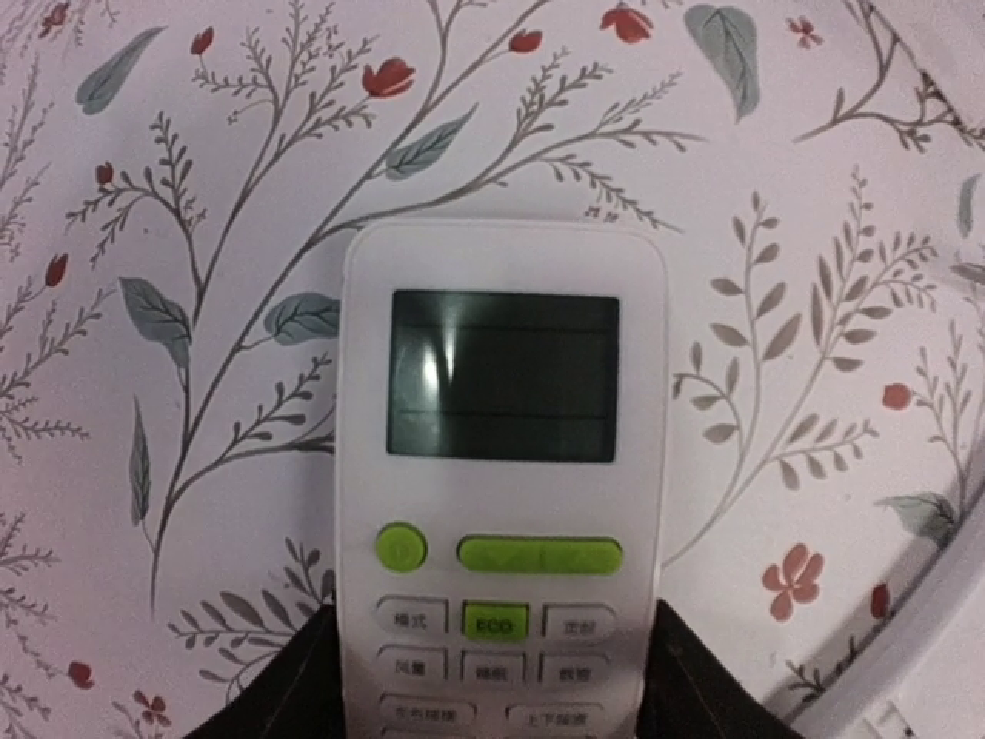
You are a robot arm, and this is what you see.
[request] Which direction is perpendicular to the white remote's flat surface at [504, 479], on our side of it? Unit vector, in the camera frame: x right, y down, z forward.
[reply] (-0.02, -0.05, -1.00)
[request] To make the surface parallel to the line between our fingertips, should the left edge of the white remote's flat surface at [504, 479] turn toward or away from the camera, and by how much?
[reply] turn it 1 deg toward the camera
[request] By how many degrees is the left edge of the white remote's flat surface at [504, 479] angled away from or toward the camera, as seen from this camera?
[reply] 0 deg
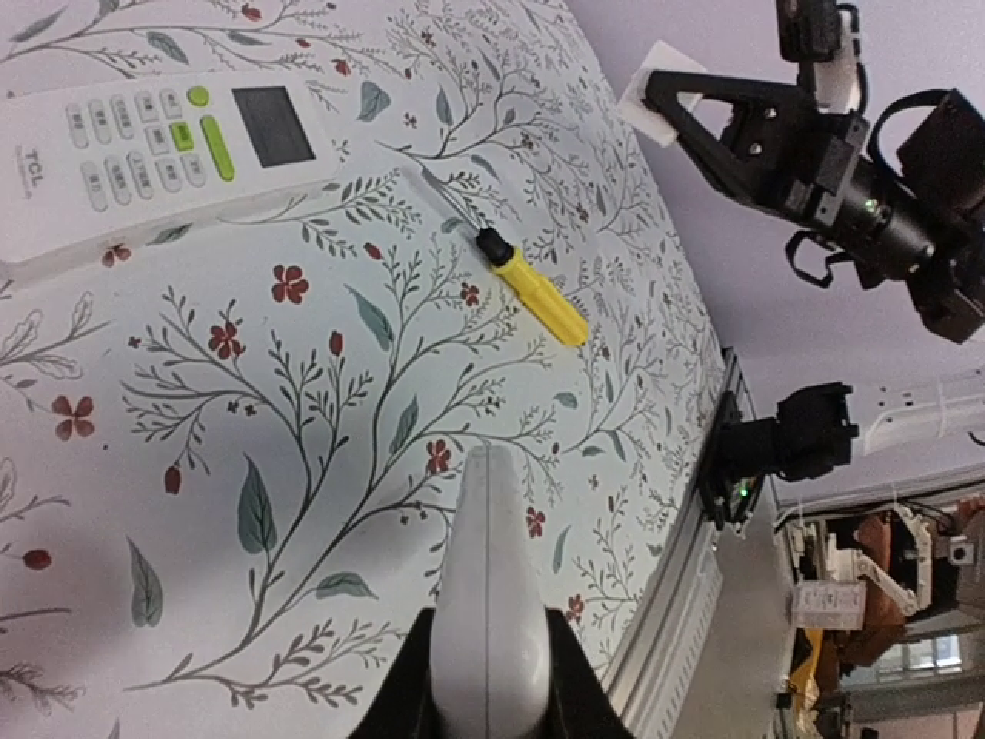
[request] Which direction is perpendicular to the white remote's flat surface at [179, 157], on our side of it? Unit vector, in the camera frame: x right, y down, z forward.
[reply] (0.77, -0.21, -0.61)
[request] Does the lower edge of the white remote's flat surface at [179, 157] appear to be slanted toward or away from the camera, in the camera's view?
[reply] toward
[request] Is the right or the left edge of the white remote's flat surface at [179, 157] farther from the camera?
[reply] right
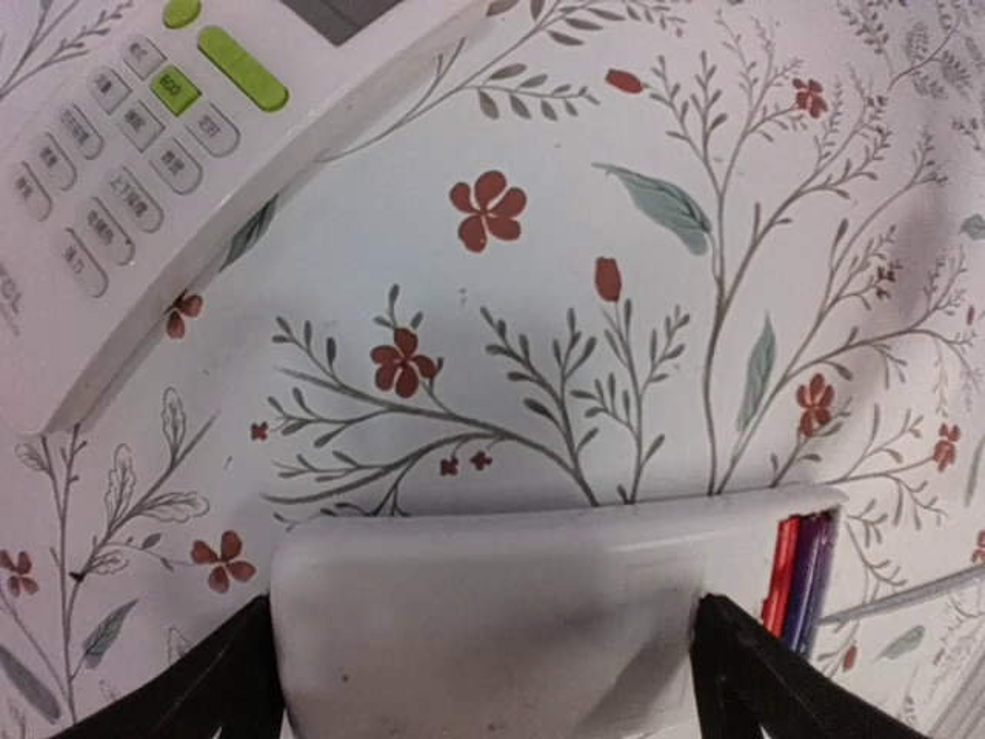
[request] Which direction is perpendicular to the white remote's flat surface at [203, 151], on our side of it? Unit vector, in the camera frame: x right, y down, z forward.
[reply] (0.18, 0.03, -0.98)
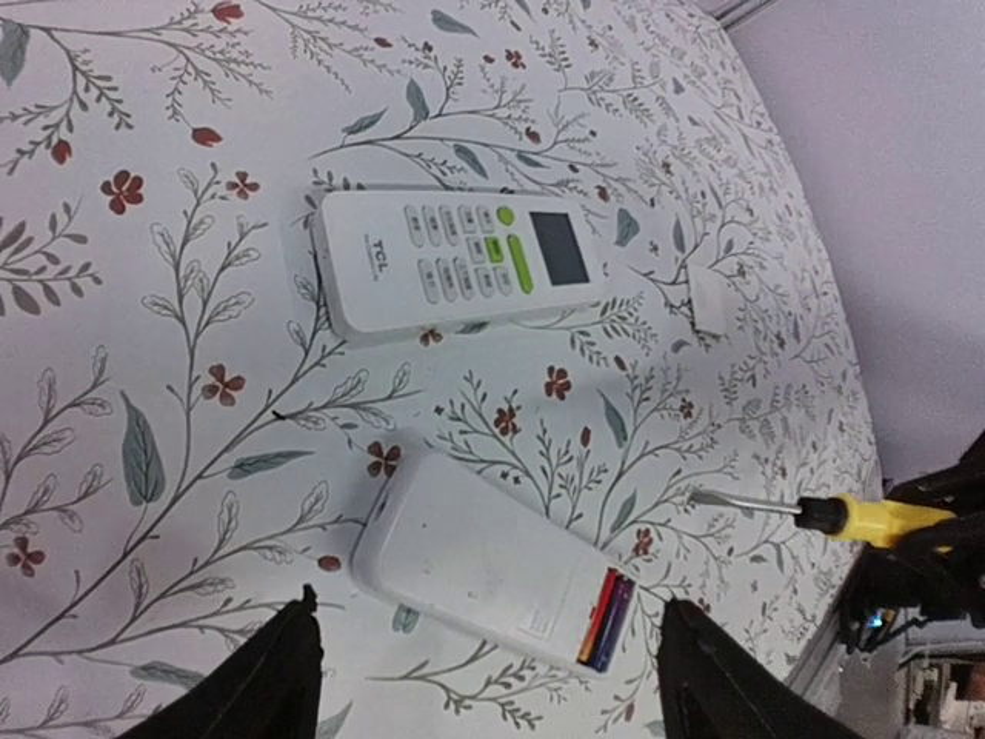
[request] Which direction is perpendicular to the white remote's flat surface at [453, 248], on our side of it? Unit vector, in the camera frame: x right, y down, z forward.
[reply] (0.57, -0.21, -0.79)
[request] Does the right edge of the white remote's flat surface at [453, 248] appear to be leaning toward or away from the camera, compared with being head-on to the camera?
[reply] away
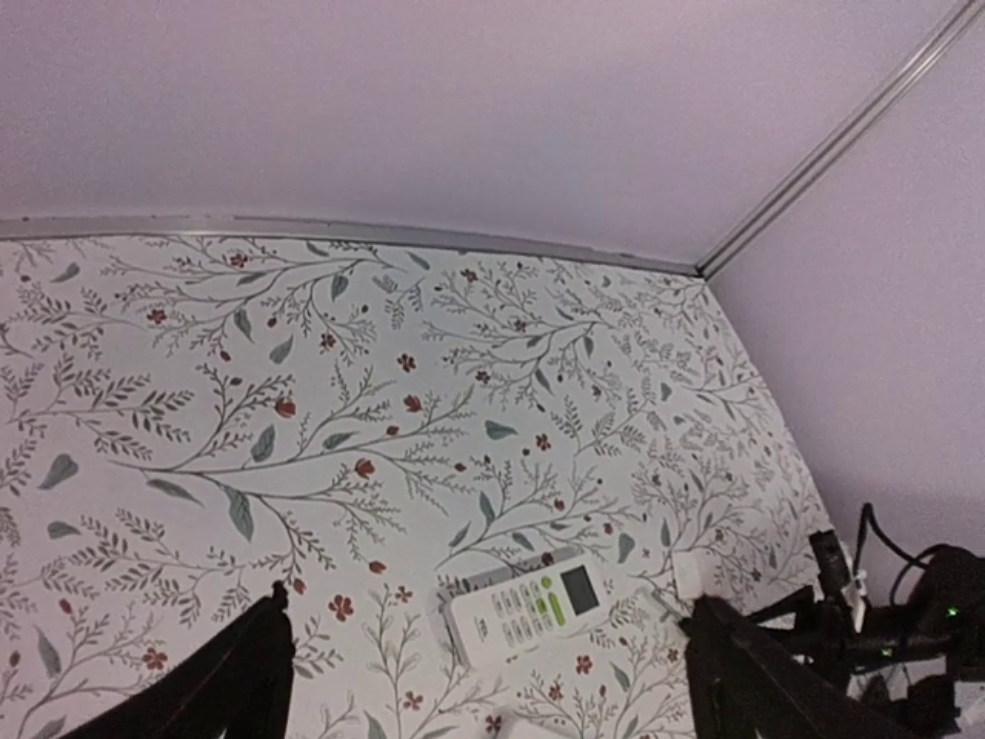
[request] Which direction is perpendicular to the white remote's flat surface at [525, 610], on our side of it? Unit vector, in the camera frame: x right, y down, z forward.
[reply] (0.48, -0.52, -0.71)
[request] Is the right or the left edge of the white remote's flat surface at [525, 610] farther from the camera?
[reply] right
